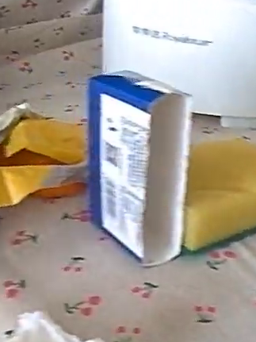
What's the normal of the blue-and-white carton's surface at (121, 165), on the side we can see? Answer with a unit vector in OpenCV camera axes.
x=-0.83, y=0.26, z=-0.49
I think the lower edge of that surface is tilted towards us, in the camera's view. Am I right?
No
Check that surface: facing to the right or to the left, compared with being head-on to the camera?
To the left
